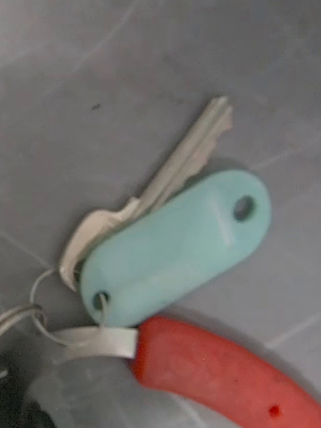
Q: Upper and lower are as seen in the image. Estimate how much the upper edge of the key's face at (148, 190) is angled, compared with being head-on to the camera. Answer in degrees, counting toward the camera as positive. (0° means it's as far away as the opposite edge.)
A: 8
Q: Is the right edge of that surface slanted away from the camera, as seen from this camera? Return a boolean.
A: true
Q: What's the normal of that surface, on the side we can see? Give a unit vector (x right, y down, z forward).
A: (0.47, 0.17, -0.86)
